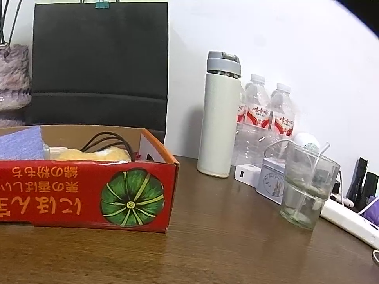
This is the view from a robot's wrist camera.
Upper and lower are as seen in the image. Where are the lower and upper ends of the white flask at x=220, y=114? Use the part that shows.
x=210, y=176 and x=225, y=52
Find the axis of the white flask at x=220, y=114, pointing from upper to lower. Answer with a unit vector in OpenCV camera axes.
(-0.17, 0.98, 0.12)
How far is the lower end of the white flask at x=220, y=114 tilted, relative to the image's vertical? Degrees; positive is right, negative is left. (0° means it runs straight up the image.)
-7
